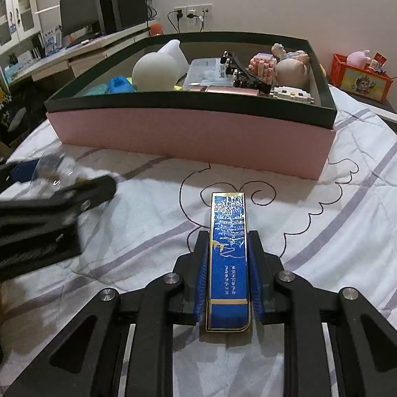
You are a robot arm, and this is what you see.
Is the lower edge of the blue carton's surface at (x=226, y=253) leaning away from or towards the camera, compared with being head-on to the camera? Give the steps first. Normal (right, down, forward): x=-0.14, y=-0.57, z=-0.81
Result: Towards.
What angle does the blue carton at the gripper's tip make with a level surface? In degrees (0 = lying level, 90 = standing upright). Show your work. Ends: lower (x=227, y=331); upper (x=228, y=192)
Axis, upper to lower (right, down, forward): x=-0.08, y=0.83, z=-0.55
Up: x=-0.14, y=-0.59, z=-0.80
Result: 2°.
